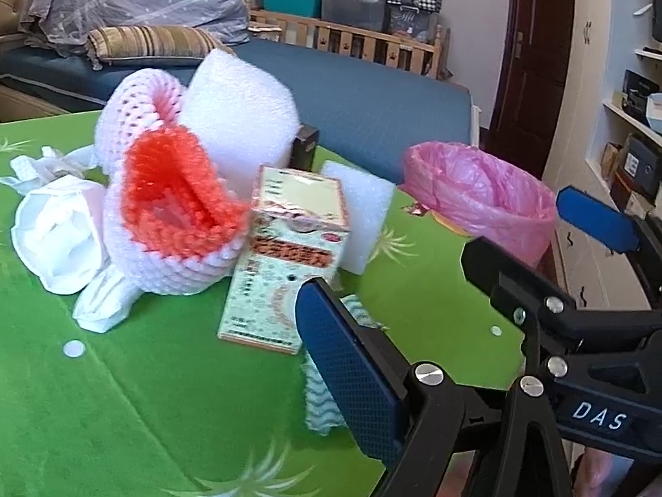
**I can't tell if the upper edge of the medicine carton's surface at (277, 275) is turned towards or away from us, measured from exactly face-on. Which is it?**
Towards.

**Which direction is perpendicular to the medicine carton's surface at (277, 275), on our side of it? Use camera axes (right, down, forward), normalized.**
x=0.06, y=0.60, z=-0.80

